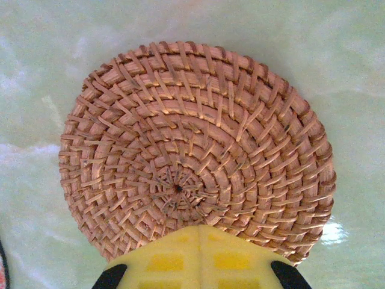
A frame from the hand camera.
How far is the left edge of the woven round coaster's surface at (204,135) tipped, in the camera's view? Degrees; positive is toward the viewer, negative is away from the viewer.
-7
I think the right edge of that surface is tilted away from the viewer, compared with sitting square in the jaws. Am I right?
No
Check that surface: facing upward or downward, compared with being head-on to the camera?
Down
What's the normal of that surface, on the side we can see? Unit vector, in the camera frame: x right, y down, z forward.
x=-0.16, y=0.26, z=-0.95
